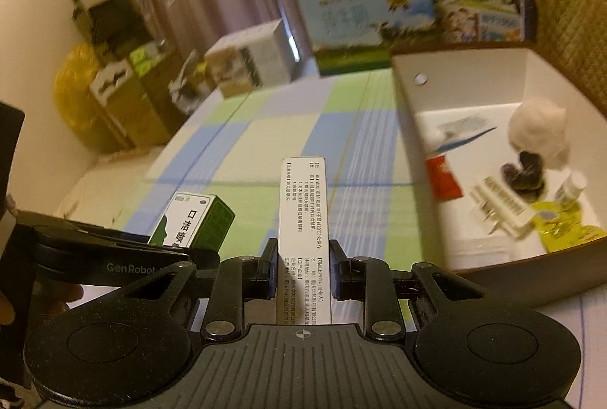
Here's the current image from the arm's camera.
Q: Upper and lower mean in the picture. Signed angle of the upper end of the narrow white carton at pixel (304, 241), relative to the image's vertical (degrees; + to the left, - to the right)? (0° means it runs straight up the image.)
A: 0
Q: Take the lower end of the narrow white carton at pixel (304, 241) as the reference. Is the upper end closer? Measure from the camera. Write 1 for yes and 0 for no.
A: 0
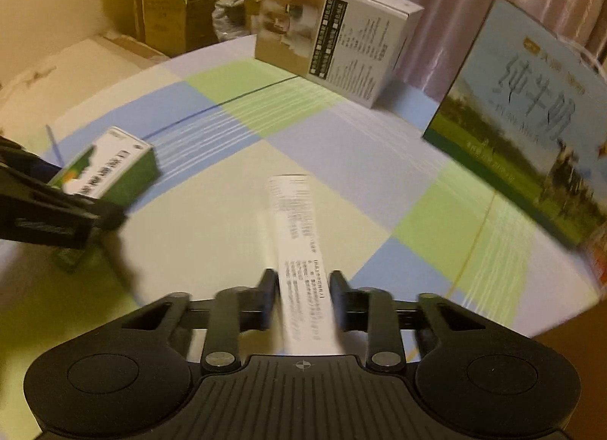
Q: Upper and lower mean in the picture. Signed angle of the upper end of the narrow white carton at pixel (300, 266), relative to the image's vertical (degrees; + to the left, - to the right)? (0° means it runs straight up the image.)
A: 7
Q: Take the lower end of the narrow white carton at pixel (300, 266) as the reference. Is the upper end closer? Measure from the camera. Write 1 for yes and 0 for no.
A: 0
